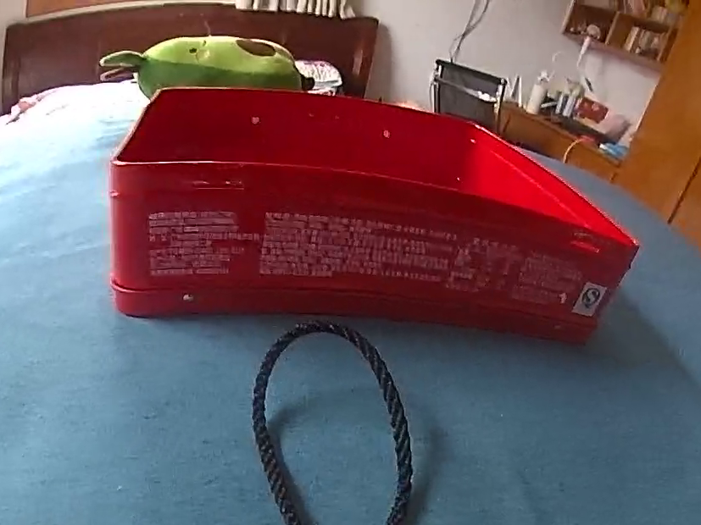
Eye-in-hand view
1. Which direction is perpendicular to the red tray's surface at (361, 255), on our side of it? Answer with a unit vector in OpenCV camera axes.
x=0.22, y=0.44, z=-0.87
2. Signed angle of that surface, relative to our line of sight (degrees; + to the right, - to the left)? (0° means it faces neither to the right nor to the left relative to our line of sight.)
15
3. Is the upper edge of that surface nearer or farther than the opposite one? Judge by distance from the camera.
Nearer.
